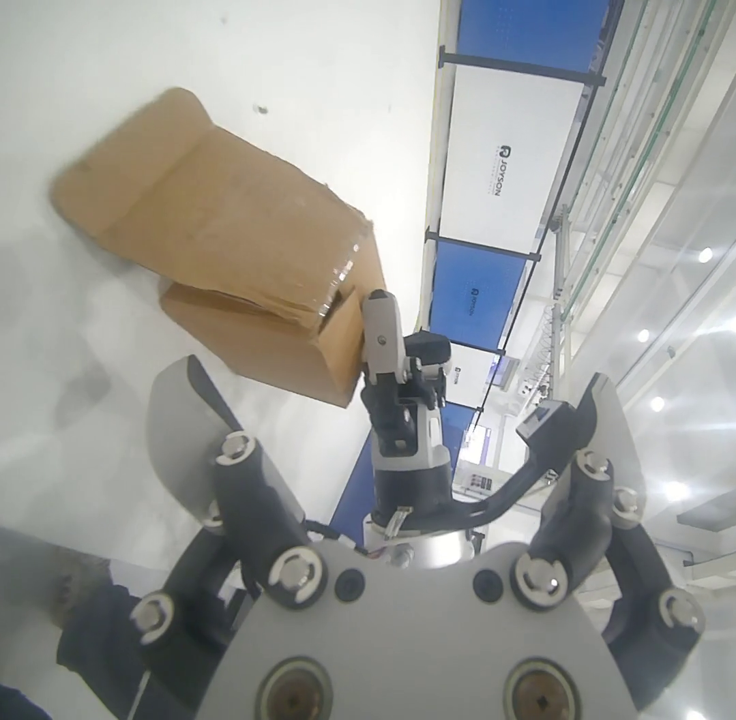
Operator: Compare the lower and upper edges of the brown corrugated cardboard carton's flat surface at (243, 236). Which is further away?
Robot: The upper edge.
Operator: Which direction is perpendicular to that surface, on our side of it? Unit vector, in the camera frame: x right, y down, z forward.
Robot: (0.29, -0.26, -0.92)
